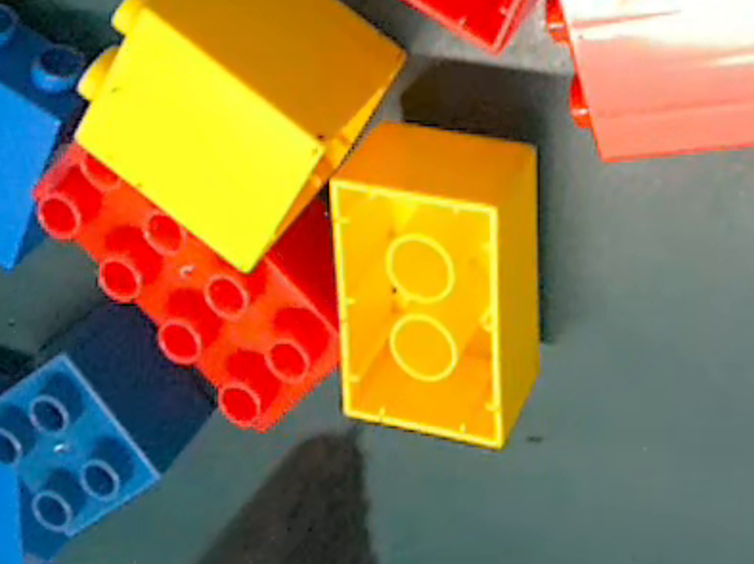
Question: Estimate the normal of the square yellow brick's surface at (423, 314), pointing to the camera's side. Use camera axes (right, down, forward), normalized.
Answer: (-0.40, 0.57, -0.72)

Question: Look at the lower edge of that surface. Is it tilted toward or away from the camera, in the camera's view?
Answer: Away.

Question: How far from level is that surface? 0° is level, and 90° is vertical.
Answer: 2 degrees.

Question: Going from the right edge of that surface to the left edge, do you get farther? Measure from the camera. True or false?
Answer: True.

